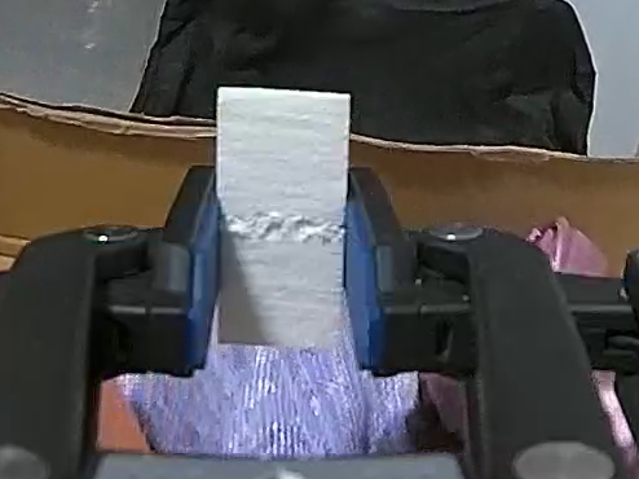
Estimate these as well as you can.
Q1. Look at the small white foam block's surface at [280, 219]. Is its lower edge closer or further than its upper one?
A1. Further

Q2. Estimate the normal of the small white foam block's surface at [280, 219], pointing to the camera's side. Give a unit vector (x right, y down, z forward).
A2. x=0.03, y=0.22, z=-0.98

